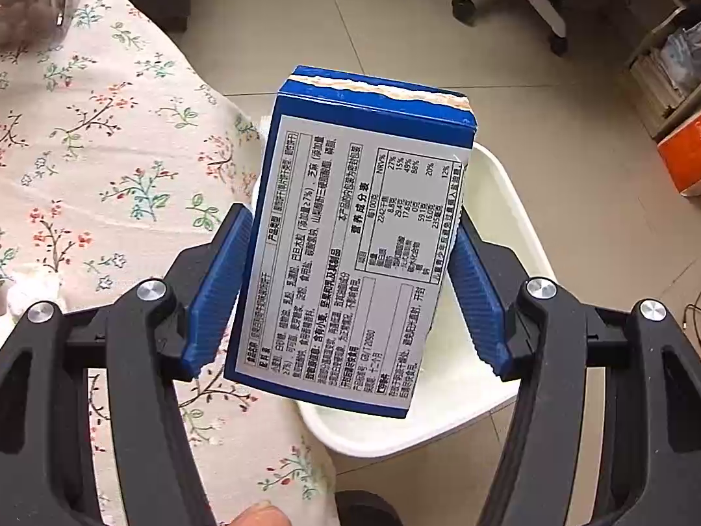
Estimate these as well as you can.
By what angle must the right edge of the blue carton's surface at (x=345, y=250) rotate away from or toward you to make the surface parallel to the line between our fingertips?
Turn it away from me by 5 degrees.
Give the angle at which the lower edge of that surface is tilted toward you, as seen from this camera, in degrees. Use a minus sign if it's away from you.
-12
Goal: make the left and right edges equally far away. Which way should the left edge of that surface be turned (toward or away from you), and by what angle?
Turn it toward me by 5 degrees.
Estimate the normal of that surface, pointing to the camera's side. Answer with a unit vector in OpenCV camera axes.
(-0.07, 0.24, -0.97)
